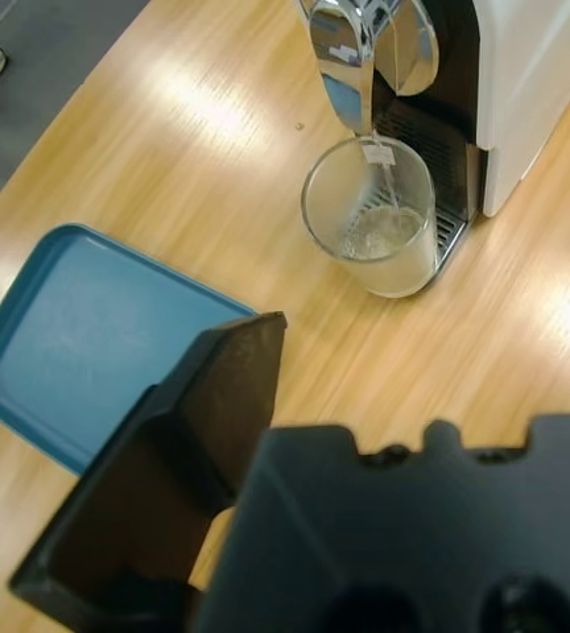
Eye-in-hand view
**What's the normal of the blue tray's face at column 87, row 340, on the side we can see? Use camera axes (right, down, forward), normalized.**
x=-0.41, y=-0.22, z=-0.89

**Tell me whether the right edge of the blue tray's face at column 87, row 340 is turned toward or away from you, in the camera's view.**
Toward.

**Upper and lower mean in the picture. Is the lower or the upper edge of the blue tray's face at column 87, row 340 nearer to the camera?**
Lower.

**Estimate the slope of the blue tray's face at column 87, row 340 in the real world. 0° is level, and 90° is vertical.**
0°.

